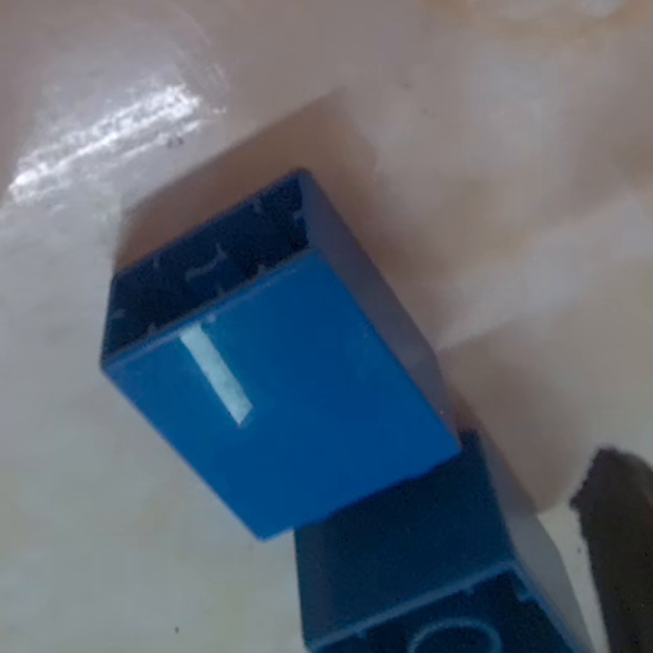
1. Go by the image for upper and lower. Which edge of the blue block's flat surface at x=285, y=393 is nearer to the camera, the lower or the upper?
upper
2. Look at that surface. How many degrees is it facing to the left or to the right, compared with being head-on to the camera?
right by 8 degrees
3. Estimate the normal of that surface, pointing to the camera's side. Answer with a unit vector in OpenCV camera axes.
x=0.13, y=0.70, z=-0.70
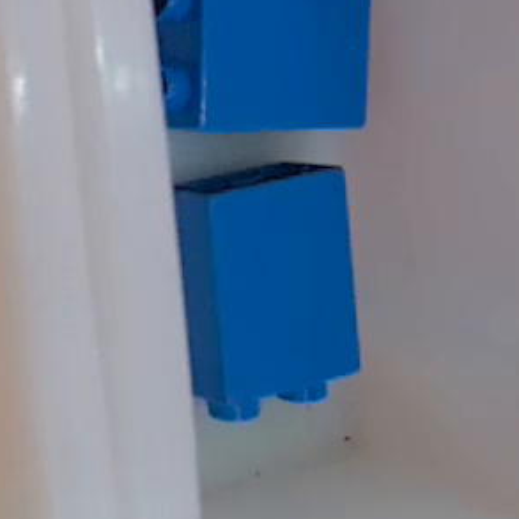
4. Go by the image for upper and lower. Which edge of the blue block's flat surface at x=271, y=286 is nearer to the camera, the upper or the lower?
upper
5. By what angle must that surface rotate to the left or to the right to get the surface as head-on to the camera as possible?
turn it left by 41 degrees
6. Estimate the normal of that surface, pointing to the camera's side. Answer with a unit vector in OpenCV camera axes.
x=0.65, y=0.11, z=-0.75
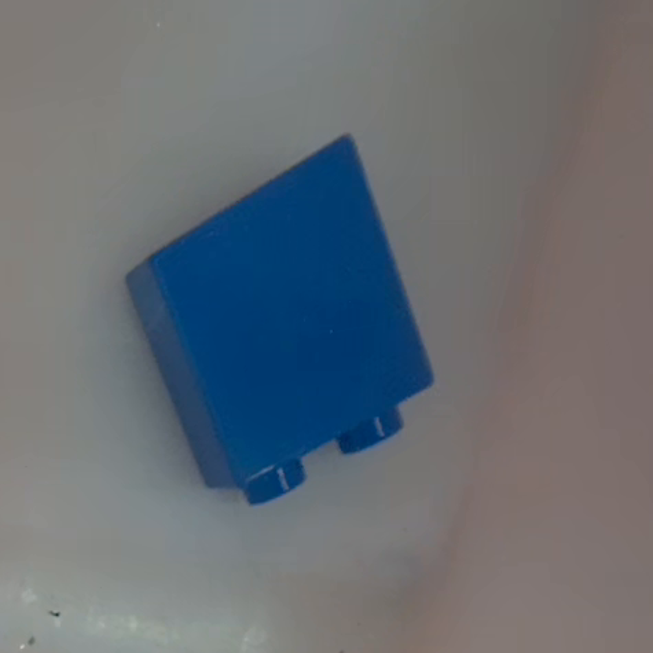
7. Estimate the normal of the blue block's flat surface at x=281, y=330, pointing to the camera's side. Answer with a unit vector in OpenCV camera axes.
x=0.39, y=-0.13, z=-0.91
